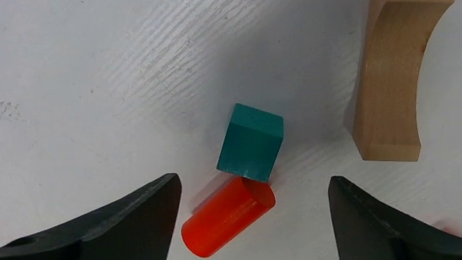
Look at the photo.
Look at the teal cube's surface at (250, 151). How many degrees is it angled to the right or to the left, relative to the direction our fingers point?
2 degrees left
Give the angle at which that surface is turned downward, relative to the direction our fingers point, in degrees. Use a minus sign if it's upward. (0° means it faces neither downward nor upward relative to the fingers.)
-26
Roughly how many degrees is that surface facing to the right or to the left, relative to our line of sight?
5 degrees left
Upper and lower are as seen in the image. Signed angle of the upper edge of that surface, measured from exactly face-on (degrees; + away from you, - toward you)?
-26
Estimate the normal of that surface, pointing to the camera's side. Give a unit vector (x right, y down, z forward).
(-0.14, 0.38, -0.91)
